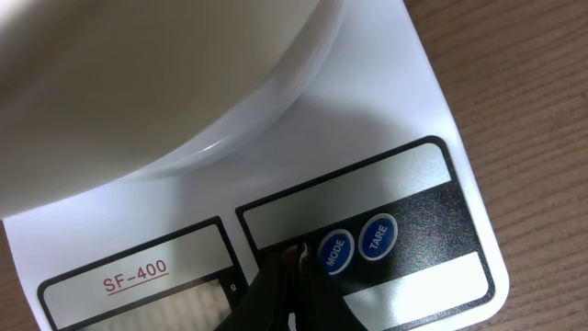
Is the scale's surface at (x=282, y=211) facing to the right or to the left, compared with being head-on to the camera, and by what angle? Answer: left by 5°
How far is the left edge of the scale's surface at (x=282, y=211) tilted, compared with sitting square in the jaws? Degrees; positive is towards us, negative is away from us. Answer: -3
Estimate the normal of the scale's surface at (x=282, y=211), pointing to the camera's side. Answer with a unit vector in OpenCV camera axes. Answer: (-0.06, 0.03, -1.00)
